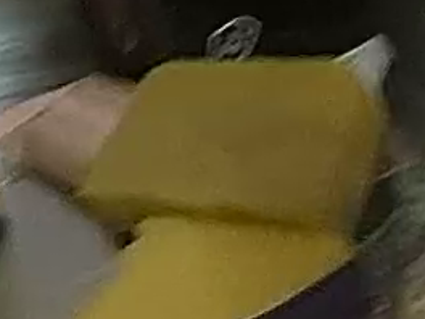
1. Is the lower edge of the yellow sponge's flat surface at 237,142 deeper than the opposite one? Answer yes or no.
no
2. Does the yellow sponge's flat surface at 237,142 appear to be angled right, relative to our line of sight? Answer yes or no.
no
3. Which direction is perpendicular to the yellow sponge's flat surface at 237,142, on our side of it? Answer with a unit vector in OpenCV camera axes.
x=-0.31, y=-0.61, z=-0.73
